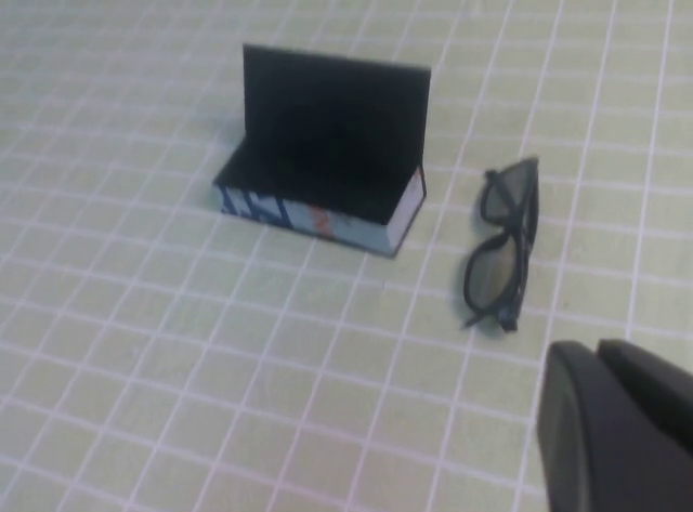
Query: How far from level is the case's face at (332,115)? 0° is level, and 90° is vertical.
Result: 58 degrees.
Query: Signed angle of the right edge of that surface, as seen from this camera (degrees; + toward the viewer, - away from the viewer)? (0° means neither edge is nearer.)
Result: 29
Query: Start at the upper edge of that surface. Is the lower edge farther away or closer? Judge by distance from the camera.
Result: Farther away.
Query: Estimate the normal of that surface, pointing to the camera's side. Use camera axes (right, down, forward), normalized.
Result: [-0.46, 0.35, -0.82]
